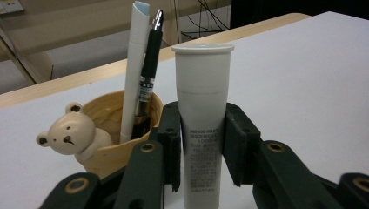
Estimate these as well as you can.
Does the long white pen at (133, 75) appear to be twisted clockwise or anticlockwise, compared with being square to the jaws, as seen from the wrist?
Clockwise.
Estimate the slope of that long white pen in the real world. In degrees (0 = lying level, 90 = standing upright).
61 deg.
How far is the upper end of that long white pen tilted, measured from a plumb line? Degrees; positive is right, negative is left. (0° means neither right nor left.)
25
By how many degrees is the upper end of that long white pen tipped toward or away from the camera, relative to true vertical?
Away from the camera by 16 deg.
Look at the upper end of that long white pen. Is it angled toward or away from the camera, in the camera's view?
Toward the camera.
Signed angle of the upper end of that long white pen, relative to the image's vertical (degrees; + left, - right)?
-7
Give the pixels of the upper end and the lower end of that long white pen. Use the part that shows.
(142, 2) and (124, 142)
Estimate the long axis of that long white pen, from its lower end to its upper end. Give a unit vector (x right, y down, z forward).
[0.21, -0.93, -0.31]
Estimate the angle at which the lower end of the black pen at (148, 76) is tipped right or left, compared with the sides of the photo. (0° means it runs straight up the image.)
Left by 10 deg.
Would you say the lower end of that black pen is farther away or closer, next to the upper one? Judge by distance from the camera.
Farther away.
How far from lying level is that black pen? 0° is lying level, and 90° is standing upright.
60 deg.
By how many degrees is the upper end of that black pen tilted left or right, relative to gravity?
Right by 25 deg.
